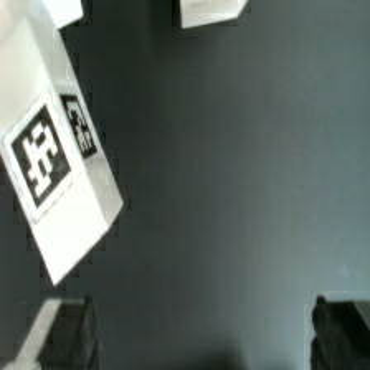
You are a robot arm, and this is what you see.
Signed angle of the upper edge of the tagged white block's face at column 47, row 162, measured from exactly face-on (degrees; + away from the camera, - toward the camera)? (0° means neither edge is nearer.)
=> -7
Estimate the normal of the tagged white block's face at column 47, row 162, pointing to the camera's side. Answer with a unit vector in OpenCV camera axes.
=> [0.00, 0.15, -0.99]
